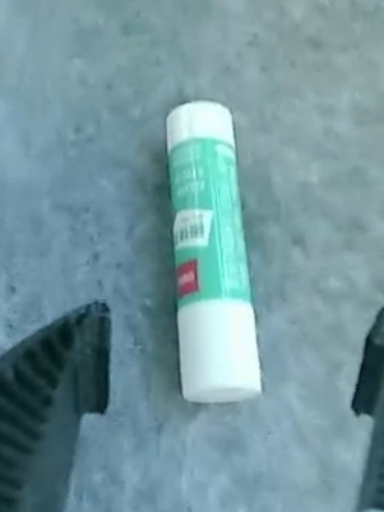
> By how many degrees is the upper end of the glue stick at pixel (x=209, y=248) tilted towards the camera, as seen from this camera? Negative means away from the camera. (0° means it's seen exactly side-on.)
-25
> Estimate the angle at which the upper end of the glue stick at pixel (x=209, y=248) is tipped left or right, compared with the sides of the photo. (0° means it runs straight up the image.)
4° left
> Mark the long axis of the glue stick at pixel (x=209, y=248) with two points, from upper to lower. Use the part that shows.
(x=197, y=101) and (x=220, y=401)
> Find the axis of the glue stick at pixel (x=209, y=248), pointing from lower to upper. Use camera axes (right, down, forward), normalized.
[-0.06, -0.92, 0.39]
